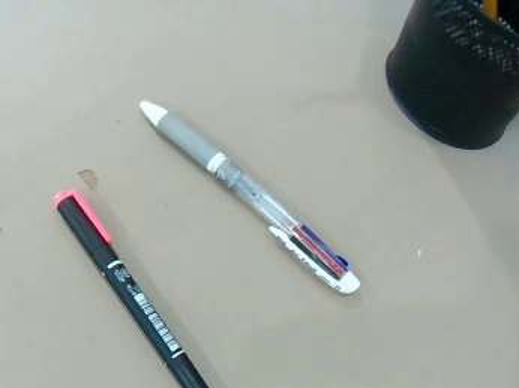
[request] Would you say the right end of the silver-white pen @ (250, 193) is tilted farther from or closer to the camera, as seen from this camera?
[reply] closer
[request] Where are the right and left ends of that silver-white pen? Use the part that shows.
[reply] (354, 292) and (140, 102)
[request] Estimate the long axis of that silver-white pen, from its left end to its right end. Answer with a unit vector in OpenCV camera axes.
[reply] [0.73, 0.65, -0.20]
